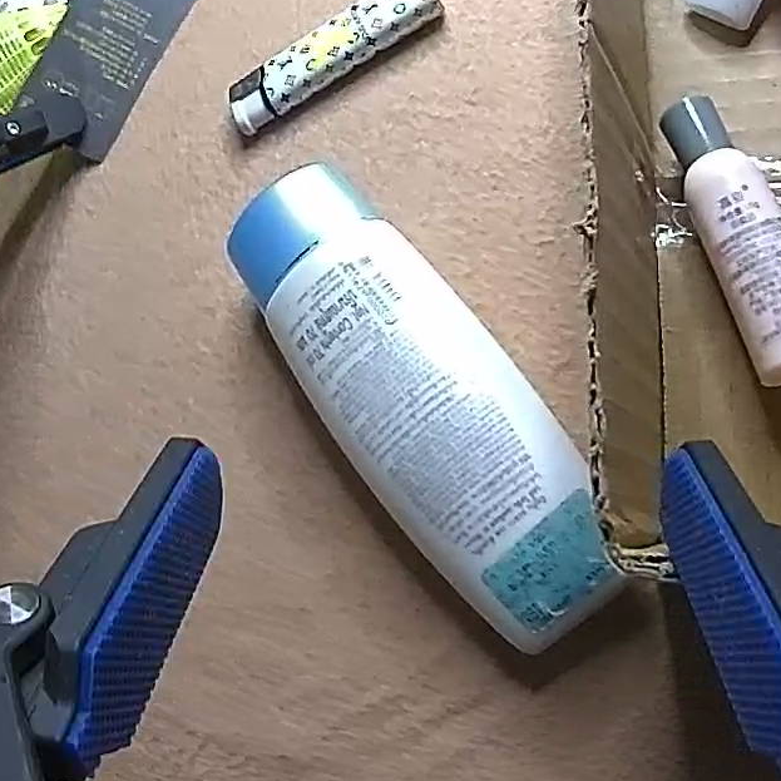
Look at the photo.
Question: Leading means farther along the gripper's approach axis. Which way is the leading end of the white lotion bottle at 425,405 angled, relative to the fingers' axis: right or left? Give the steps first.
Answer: Ends: upper 266,185; lower 590,619
Axis, lower to upper (right, down, forward): [-0.55, -0.76, 0.36]
Fingers: [0.05, -0.42, 0.90]
Result: Left.

